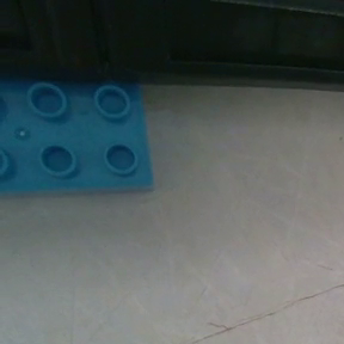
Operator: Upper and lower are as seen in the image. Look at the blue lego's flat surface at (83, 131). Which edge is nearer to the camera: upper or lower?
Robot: Lower.
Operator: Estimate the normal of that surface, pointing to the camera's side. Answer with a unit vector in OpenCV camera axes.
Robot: (0.06, -0.10, -0.99)
